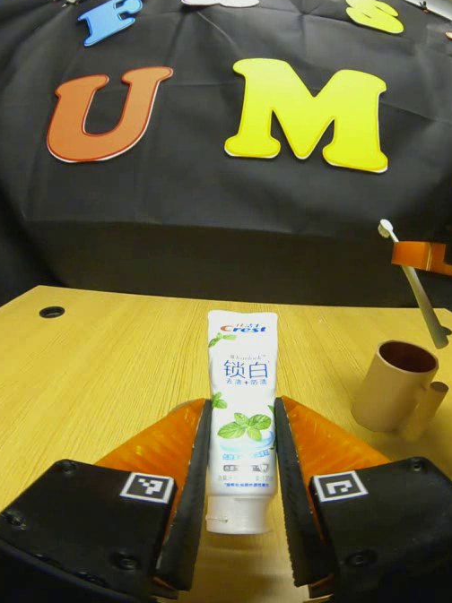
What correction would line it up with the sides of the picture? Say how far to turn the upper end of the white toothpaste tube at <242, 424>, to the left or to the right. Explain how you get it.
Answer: Ends: upper <244, 310>; lower <240, 533>
Result: Turn it left by 1°.
